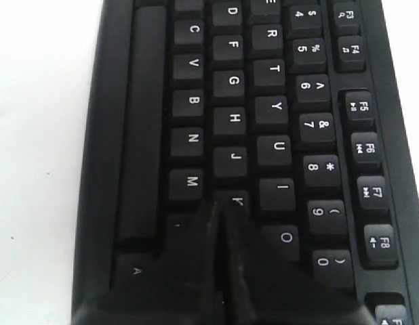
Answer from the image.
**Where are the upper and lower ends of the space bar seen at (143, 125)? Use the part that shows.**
(152, 5) and (134, 240)

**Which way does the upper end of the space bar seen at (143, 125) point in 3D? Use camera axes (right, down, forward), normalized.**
(0.01, -0.97, 0.26)

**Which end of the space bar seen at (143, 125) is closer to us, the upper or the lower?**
lower

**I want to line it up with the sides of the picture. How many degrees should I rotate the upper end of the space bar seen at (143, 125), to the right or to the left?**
turn it 4° left

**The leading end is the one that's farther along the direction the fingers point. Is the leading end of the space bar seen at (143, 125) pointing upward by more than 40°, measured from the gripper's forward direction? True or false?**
true

